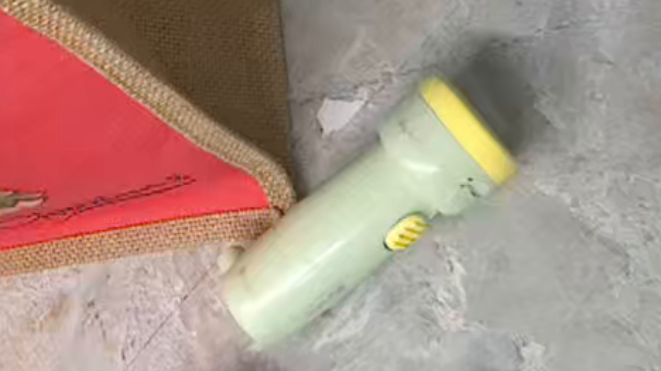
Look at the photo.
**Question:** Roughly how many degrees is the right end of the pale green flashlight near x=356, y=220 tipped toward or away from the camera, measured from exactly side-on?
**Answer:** 14 degrees toward the camera

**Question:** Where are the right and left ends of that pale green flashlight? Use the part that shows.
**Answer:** x=478, y=114 and x=238, y=323

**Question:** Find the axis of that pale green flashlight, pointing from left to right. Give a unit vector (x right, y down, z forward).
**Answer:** [0.74, -0.63, -0.23]

